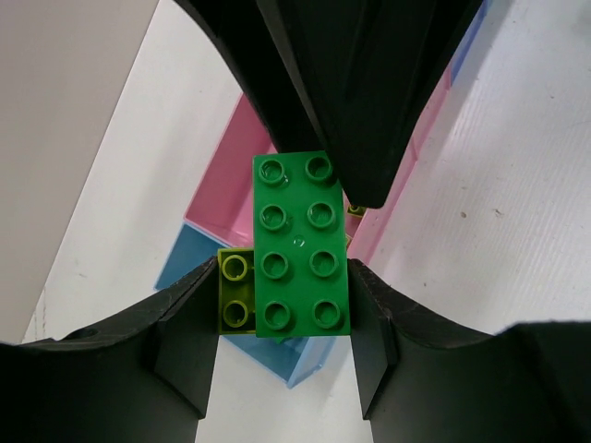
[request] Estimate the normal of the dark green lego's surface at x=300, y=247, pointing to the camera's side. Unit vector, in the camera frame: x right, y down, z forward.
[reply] (-0.10, -0.19, -0.98)
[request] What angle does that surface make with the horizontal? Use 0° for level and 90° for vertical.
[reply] 17 degrees
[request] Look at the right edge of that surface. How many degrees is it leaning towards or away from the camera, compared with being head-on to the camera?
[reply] towards the camera by 5 degrees
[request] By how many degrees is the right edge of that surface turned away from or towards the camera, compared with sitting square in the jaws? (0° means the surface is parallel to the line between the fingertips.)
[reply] towards the camera by 5 degrees
